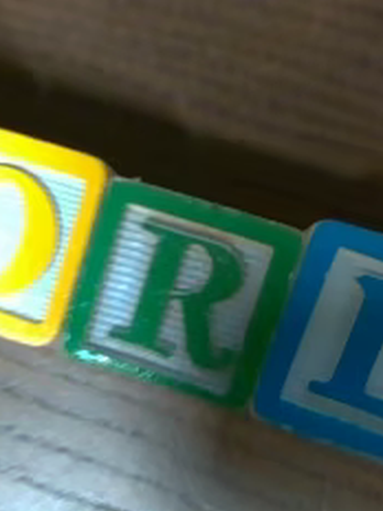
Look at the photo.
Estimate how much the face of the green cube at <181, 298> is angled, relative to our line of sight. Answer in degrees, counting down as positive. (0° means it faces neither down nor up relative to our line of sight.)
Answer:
3
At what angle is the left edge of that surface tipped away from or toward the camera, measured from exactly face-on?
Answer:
away by 4 degrees
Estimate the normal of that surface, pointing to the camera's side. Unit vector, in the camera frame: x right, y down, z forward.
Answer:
x=-0.06, y=-0.01, z=-1.00
